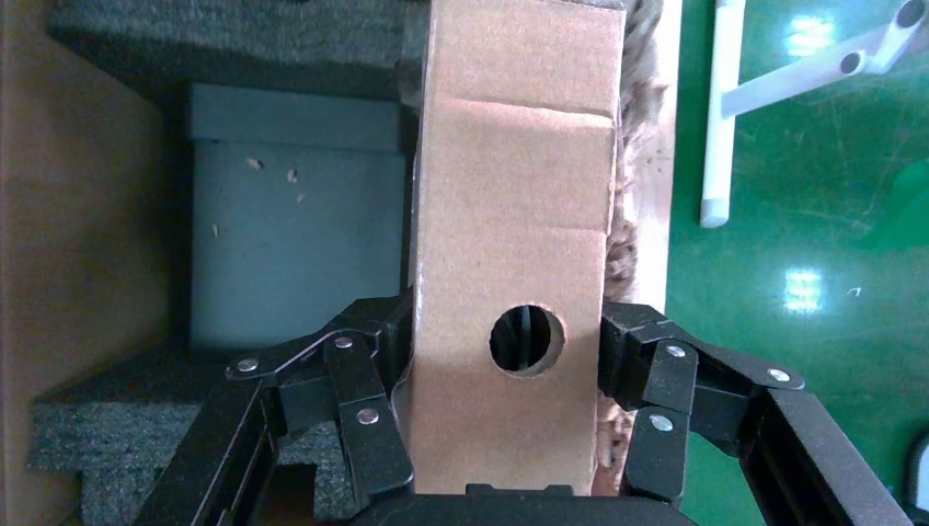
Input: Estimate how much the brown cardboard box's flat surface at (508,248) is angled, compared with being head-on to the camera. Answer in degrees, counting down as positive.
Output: 1
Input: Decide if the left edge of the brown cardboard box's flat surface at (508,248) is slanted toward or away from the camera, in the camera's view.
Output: toward
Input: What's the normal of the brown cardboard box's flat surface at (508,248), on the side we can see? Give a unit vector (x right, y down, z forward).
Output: x=0.10, y=0.04, z=-0.99
